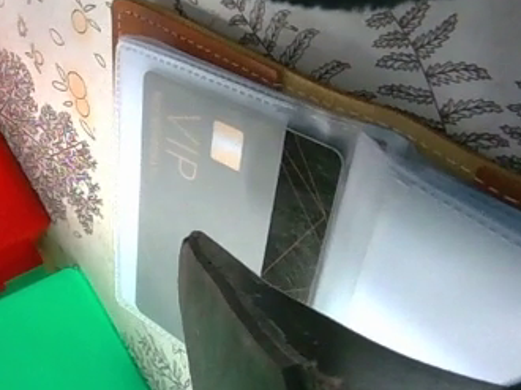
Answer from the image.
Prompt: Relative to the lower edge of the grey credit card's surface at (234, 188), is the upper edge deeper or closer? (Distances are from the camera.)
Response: Closer.

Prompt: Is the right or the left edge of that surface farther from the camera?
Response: The left edge.

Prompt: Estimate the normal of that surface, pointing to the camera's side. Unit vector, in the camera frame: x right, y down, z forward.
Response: (-0.63, 0.40, -0.67)

